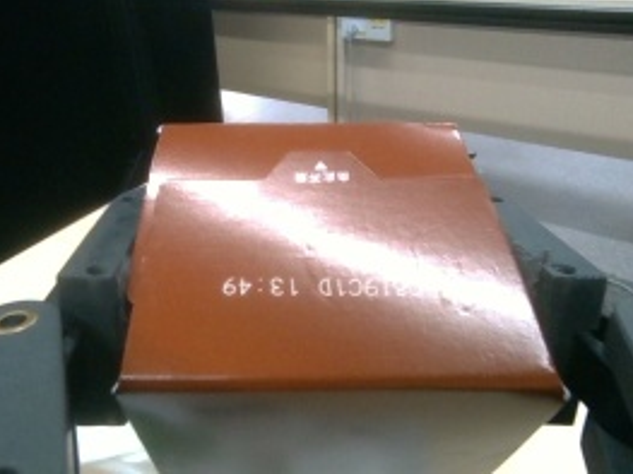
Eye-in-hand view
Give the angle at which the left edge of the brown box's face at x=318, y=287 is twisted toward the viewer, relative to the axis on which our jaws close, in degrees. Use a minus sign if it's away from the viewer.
-1
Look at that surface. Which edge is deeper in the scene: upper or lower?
the upper edge
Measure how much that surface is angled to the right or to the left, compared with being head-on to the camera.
to the right by 5°
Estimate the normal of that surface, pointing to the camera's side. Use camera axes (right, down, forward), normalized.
[0.07, -0.64, -0.76]
